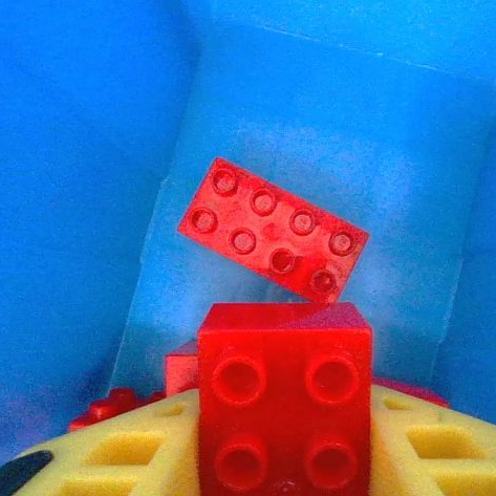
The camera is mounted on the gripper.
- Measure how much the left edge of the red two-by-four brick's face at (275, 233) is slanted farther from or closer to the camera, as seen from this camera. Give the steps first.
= Normal (right, down, forward): [-0.11, -0.04, -0.99]
Result: 3° farther from the camera.
